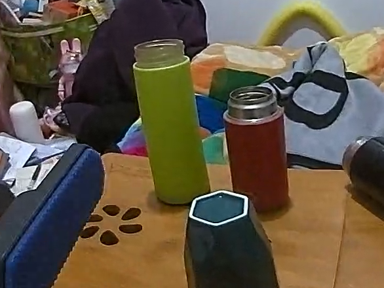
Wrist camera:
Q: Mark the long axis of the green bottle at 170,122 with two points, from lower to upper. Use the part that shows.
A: 185,203 and 157,40
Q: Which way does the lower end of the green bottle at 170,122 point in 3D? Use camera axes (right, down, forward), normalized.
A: [0.14, 0.90, 0.41]
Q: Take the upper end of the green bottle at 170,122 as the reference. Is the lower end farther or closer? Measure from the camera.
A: Farther.
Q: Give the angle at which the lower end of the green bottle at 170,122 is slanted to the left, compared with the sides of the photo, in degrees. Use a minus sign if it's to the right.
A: -10
